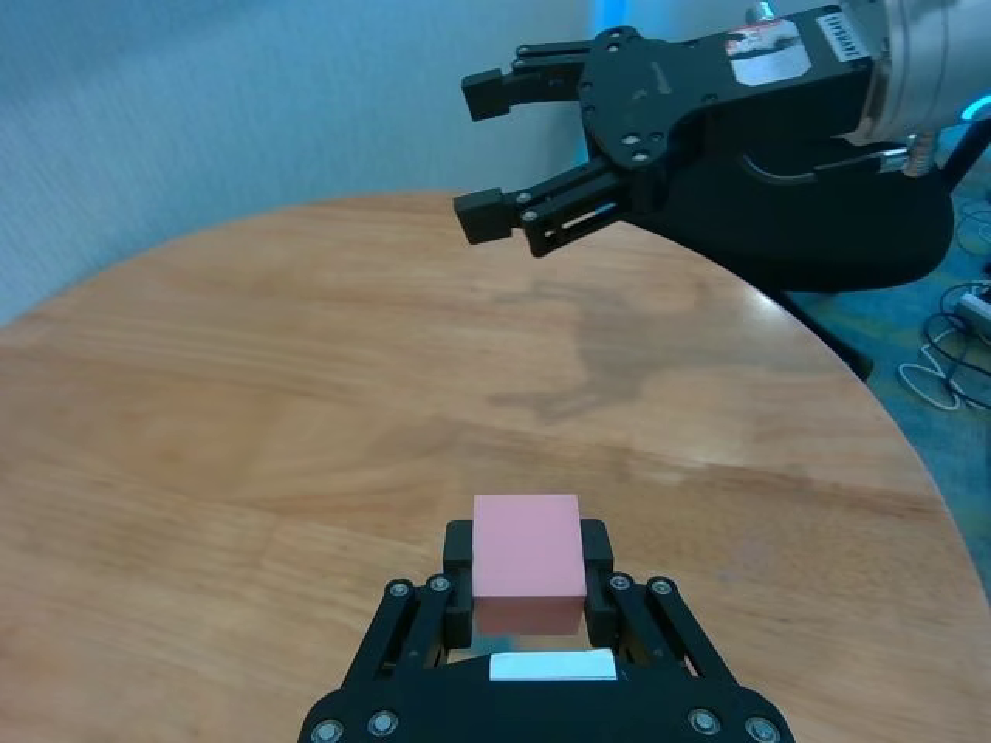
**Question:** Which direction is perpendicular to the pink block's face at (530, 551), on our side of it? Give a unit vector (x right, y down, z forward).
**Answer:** (-0.06, -0.74, -0.66)

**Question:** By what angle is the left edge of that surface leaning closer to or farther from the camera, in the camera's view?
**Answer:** farther by 1°

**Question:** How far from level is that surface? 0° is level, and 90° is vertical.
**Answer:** 5°

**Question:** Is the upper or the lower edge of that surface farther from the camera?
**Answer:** upper

